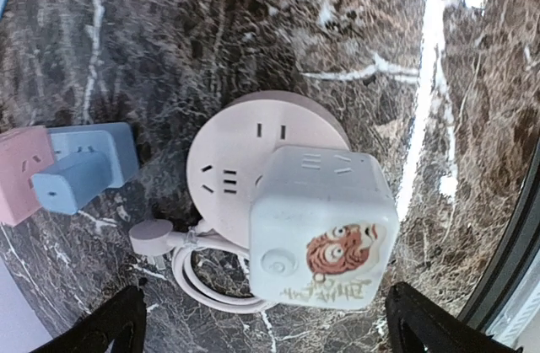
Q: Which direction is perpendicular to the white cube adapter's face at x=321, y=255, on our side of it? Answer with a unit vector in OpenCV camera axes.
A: (-0.16, 0.43, -0.89)
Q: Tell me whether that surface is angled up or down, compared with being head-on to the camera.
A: Down.
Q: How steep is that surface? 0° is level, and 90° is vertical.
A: 0°.
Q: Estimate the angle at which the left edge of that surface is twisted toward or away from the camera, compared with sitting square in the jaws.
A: 10° away.
